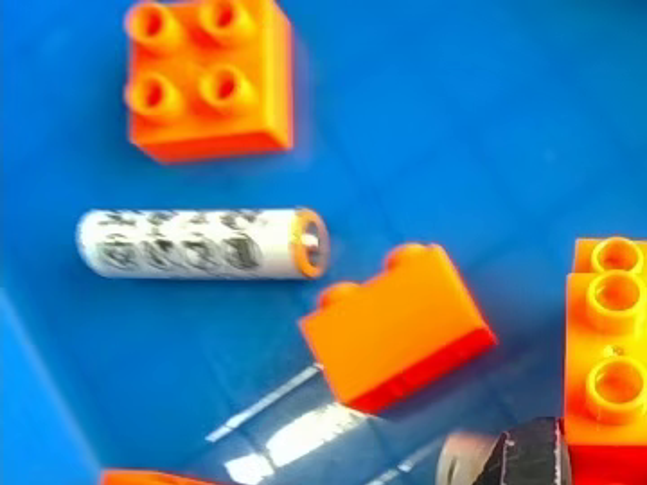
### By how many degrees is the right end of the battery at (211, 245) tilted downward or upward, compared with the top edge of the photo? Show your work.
Ends: right (328, 243); left (78, 246)
Result: Upward by 1°

